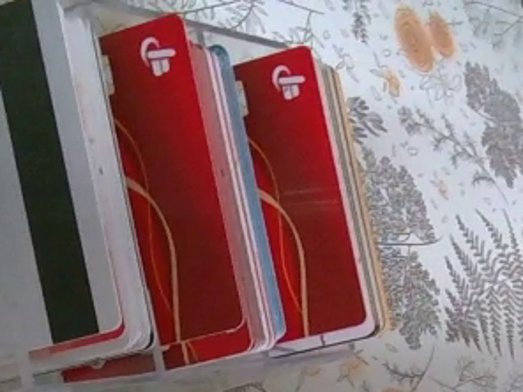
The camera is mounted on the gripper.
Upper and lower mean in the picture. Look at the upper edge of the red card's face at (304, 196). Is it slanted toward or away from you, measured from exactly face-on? Away
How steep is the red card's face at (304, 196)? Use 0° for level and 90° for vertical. 56°
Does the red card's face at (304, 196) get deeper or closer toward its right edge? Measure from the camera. Closer
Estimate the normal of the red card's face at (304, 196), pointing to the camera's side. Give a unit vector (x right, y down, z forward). [-0.20, -0.28, -0.94]
